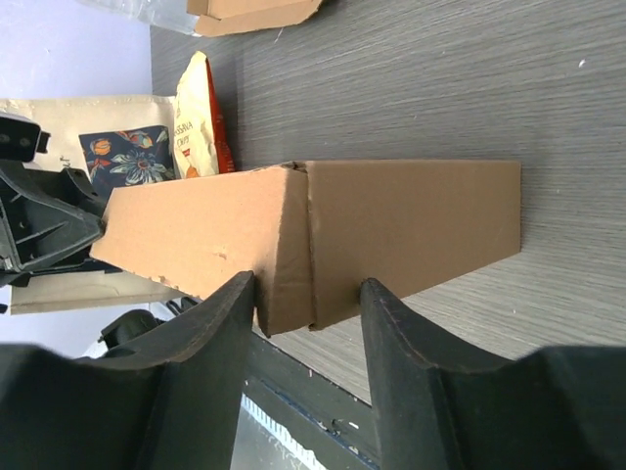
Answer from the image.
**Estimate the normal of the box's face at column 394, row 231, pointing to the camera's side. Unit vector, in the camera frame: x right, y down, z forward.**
(0.64, 0.07, -0.76)

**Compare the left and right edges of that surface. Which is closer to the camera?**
Left.

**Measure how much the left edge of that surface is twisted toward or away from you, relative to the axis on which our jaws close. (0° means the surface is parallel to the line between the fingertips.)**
Toward by 40 degrees.

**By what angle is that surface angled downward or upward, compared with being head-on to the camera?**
Down by 6 degrees.

